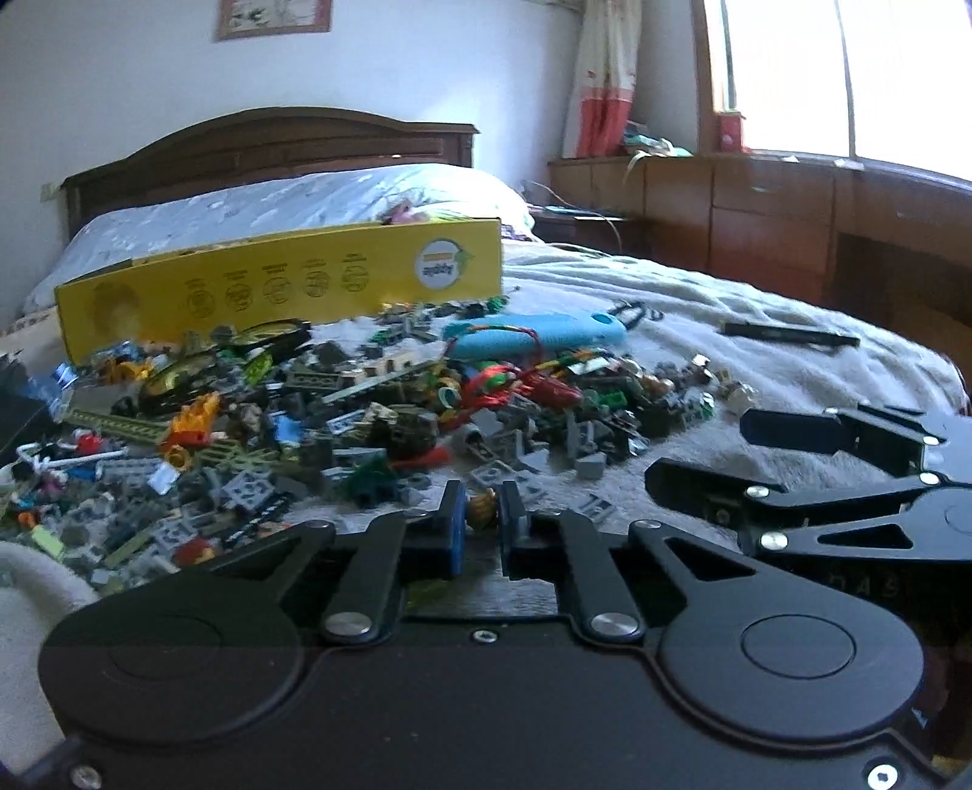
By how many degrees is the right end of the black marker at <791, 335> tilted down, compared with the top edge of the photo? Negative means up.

7

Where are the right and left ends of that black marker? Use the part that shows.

<859, 343> and <722, 328>

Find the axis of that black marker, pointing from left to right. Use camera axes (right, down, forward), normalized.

[0.91, 0.10, -0.39]

